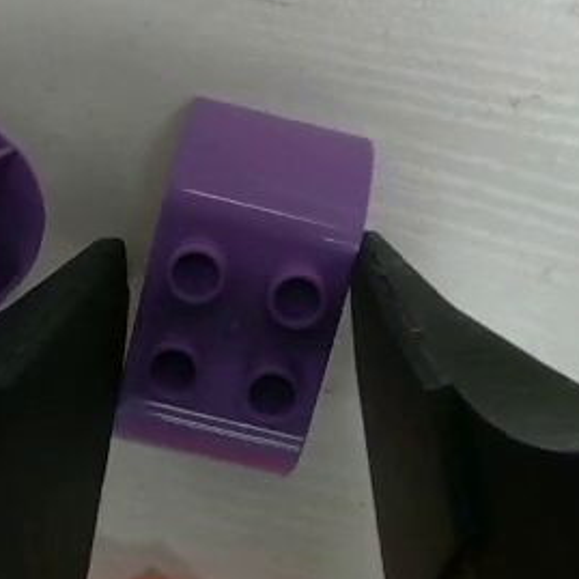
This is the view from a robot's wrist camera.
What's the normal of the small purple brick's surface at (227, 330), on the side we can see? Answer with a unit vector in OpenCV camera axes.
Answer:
[0.01, 0.37, -0.93]
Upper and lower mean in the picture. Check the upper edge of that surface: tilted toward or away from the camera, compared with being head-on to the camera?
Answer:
Toward the camera.
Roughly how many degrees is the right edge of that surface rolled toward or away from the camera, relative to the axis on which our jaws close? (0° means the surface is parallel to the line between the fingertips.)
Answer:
0 degrees.
